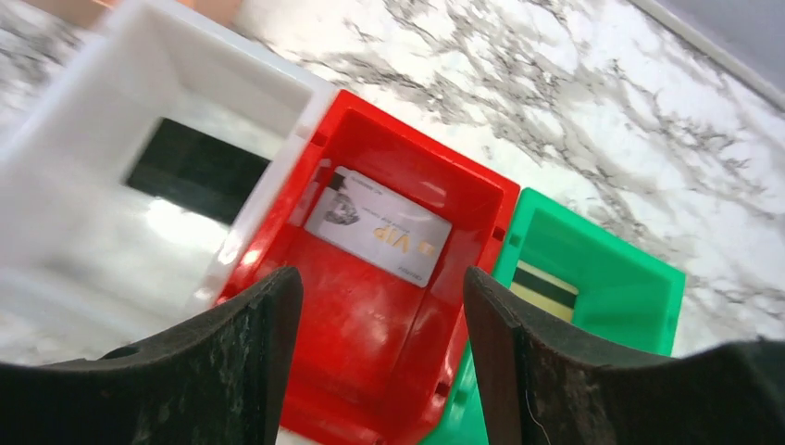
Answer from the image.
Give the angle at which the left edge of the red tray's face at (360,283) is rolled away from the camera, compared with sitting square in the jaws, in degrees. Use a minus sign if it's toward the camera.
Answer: -13
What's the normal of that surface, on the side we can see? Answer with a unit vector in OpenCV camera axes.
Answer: (0.21, -0.20, -0.96)
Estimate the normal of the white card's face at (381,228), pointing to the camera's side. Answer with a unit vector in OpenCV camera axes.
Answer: (0.21, -0.21, -0.95)
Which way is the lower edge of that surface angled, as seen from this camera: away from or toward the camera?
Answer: toward the camera
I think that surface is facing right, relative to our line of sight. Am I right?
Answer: yes
